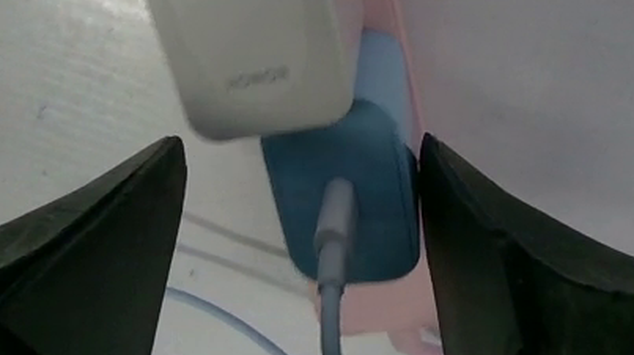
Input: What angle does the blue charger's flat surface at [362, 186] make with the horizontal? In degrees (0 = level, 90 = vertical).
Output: 2°
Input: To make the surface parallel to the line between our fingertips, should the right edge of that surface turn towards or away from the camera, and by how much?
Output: Turn it towards the camera by 2°
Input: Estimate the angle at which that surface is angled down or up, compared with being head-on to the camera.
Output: Down by 29°
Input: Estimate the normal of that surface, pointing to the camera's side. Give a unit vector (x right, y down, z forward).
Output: x=0.01, y=0.48, z=-0.88
